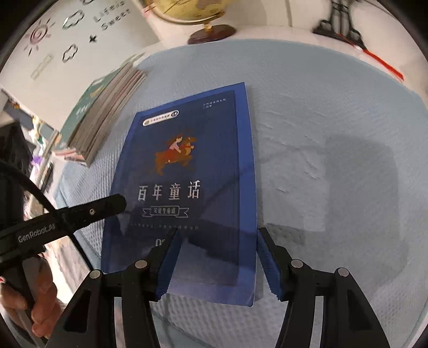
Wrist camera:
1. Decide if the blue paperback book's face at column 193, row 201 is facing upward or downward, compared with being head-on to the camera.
up
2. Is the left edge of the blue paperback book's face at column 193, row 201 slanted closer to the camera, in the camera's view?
nope
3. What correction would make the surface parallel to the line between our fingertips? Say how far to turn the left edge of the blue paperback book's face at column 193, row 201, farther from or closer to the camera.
turn it 17 degrees closer to the camera
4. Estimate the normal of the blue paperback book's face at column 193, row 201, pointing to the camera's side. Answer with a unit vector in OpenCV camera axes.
[-0.30, -0.40, -0.86]
